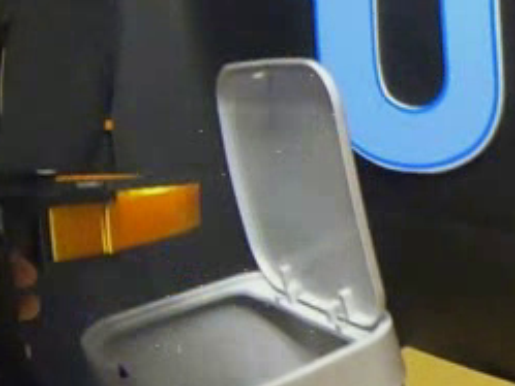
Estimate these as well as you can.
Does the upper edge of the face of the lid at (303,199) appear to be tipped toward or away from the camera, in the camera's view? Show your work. Normal (right, down, forward): (-0.88, 0.31, -0.37)
Result: toward the camera
